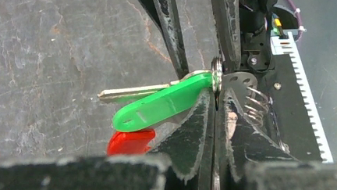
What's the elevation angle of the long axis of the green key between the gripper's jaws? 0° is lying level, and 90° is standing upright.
33°.
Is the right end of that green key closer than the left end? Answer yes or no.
Yes.
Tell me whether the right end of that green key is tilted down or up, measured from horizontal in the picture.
Up.
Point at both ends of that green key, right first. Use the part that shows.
<213, 77> and <115, 130>
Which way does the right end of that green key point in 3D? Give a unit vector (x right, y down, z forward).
x=0.80, y=-0.44, z=-0.40
